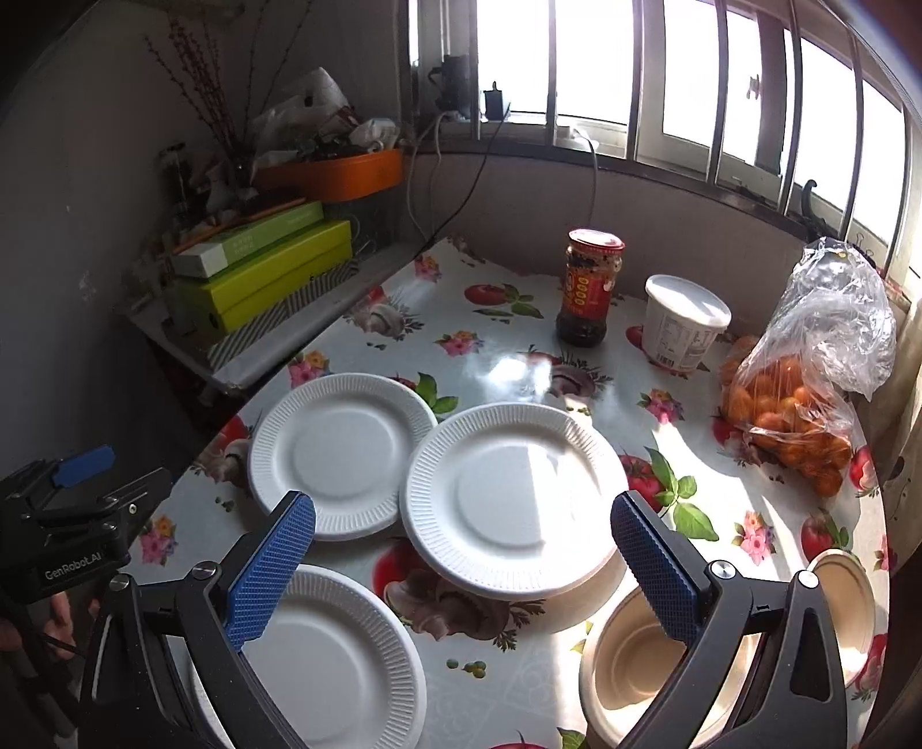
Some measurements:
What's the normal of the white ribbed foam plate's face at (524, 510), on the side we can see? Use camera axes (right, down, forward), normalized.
x=0.00, y=-0.77, z=-0.64
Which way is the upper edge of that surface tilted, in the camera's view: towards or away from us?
away from us
